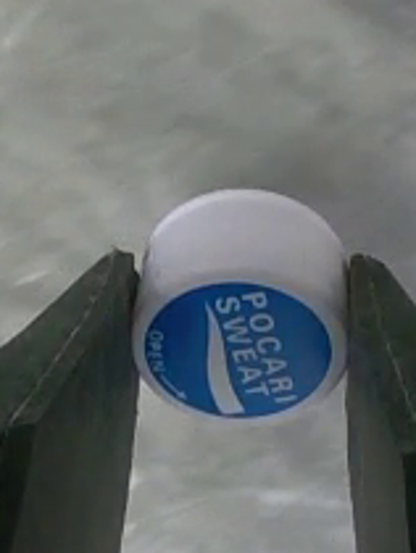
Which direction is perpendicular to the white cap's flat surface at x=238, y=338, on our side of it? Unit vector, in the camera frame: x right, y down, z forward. [-0.06, 0.60, -0.80]
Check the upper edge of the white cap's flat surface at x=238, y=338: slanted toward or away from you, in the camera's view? toward
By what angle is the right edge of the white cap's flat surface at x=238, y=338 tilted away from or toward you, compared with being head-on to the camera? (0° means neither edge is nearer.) toward by 2 degrees
